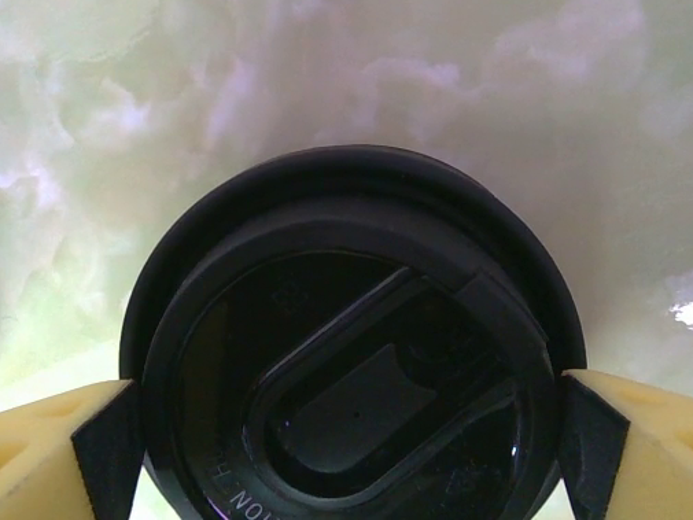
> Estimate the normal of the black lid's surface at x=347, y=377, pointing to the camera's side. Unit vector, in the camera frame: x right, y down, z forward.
x=-0.08, y=0.33, z=-0.94
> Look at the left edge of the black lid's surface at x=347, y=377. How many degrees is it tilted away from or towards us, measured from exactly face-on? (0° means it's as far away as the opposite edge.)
5 deg away from us
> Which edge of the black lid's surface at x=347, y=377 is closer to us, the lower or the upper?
the upper edge
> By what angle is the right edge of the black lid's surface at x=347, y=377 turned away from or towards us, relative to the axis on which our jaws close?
5 deg towards us
